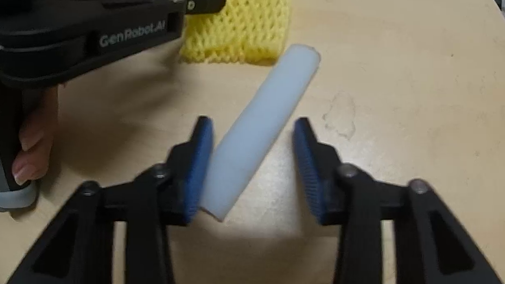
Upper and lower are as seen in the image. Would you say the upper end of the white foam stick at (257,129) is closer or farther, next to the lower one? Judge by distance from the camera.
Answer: Farther.
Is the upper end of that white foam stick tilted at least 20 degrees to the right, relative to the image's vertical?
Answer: Yes.
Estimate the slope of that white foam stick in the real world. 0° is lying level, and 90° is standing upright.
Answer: 1 degree.
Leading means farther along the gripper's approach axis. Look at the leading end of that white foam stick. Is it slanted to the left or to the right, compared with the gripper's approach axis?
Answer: To the right.
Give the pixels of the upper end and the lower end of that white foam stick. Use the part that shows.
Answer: (307,45) and (204,210)
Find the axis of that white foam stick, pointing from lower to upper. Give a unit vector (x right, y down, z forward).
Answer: x=0.51, y=-0.83, z=0.22
